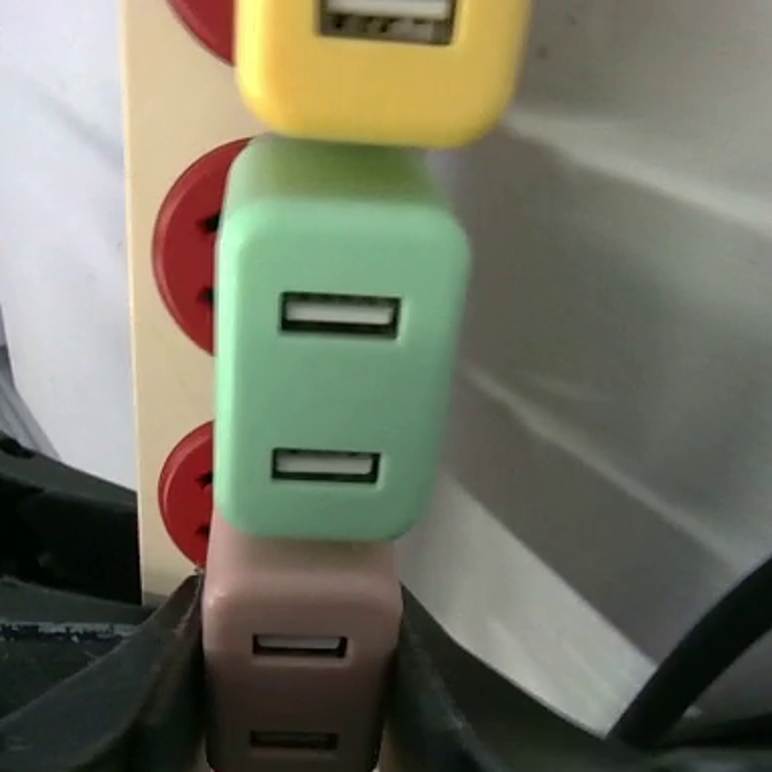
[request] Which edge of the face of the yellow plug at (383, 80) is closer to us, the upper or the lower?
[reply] The upper edge.
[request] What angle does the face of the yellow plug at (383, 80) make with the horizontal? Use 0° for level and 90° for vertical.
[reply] 57°.
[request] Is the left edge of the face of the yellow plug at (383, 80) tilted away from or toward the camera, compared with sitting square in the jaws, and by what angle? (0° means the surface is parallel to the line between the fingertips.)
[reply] 0°.
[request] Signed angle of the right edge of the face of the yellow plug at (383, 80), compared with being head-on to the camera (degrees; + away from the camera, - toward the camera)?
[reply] 5
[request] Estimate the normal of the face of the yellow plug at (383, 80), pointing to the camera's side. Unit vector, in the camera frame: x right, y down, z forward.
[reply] x=0.09, y=0.47, z=-0.88
